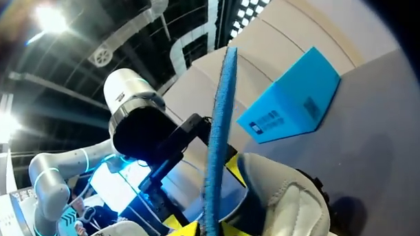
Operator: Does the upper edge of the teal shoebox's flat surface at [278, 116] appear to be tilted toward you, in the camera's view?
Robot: Yes.
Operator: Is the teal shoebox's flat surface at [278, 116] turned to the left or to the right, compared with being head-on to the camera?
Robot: Left.
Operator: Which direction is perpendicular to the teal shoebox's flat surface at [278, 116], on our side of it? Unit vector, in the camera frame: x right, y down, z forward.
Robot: (-0.69, 0.68, -0.25)
